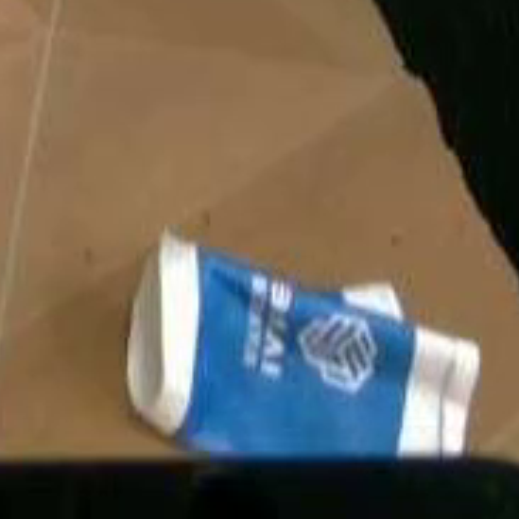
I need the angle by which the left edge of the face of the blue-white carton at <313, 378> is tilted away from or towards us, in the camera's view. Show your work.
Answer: Normal (right, down, forward): (0.07, 0.35, -0.93)
Result: 6 degrees towards
